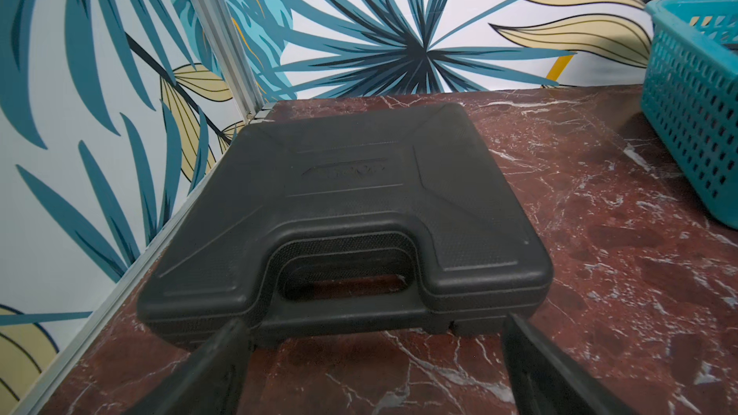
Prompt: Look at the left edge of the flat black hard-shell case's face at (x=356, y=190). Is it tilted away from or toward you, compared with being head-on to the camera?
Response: away

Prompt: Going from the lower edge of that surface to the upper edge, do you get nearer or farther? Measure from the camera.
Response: farther

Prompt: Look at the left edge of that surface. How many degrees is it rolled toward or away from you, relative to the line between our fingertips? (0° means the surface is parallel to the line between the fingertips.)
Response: 5 degrees away

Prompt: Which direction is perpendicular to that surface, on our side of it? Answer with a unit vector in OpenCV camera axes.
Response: (-0.12, -0.66, -0.74)

